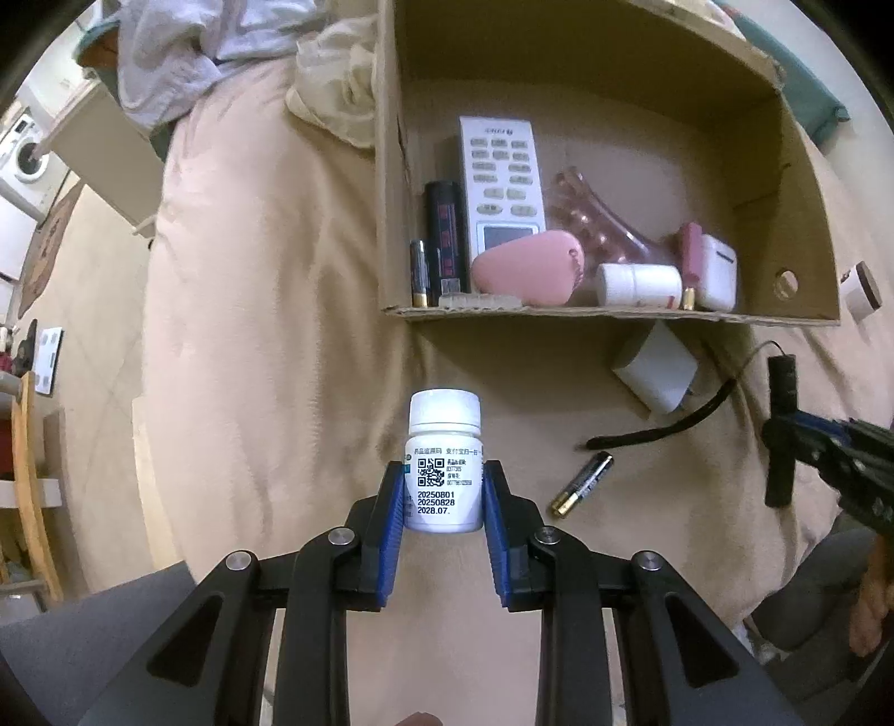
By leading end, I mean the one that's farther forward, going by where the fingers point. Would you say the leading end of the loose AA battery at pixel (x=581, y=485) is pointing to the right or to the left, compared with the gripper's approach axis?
Right.
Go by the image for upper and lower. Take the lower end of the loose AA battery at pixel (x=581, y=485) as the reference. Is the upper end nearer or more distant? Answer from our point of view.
More distant.
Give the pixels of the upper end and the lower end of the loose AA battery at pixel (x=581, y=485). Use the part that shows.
(x=609, y=453) and (x=551, y=517)
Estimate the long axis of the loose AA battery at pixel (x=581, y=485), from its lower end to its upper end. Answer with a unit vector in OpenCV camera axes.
[0.73, -0.65, 0.21]
